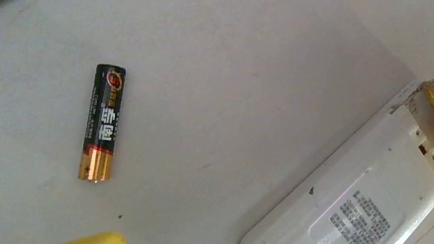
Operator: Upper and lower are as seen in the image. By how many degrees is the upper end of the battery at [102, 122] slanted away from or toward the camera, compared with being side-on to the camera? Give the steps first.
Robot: Ends: upper [112, 65]; lower [93, 181]
Axis, lower to upper (right, down, forward): [0.13, -0.99, 0.03]
Result: 0°
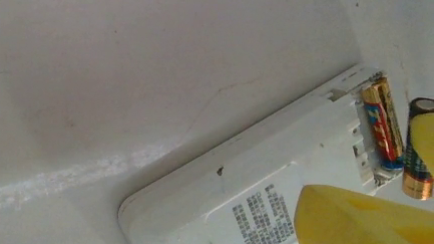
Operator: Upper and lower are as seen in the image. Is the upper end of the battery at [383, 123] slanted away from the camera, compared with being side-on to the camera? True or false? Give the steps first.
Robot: Ends: upper [371, 78]; lower [396, 170]
Axis, lower to upper (right, down, forward): [-0.30, -0.84, -0.44]
Result: false
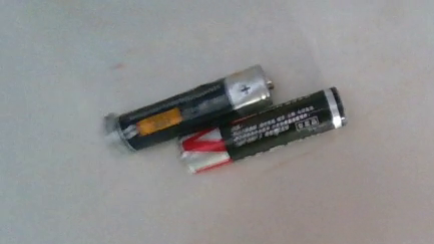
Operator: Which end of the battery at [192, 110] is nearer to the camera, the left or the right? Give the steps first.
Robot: Ends: right [271, 82]; left [108, 141]
Axis, left to right (right, down, forward): [0.92, -0.36, -0.15]
Result: the right end
